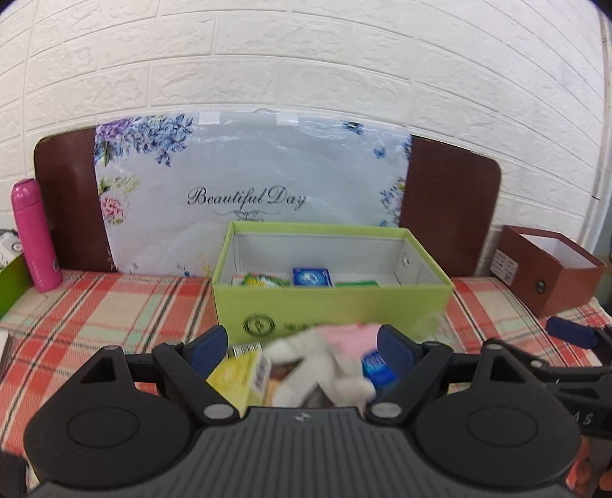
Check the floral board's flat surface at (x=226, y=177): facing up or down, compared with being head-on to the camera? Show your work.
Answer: Normal (right, down, forward): [0.12, 0.45, -0.89]
Result: Down.
